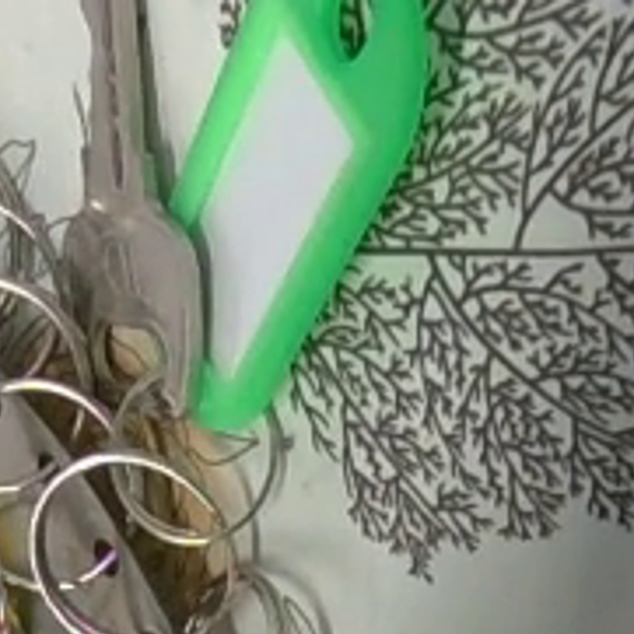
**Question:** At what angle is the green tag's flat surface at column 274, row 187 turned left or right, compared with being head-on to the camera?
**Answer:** Left by 53 deg.

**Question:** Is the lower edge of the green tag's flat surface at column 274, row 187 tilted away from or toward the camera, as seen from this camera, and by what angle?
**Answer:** Away by 5 deg.

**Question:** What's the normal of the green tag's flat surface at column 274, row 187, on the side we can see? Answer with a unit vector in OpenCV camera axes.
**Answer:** x=-0.78, y=0.10, z=-0.62

